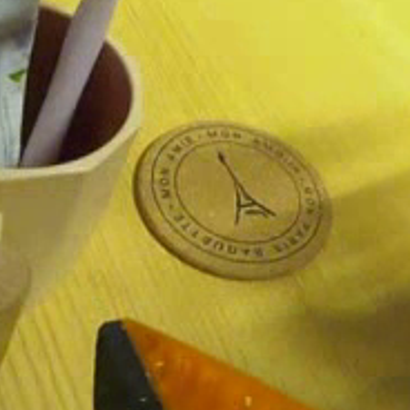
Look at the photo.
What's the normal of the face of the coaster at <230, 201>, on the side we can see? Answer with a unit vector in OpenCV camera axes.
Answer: (0.36, -0.52, -0.77)
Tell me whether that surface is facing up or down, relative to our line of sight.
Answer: Up.
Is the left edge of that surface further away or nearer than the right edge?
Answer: Nearer.
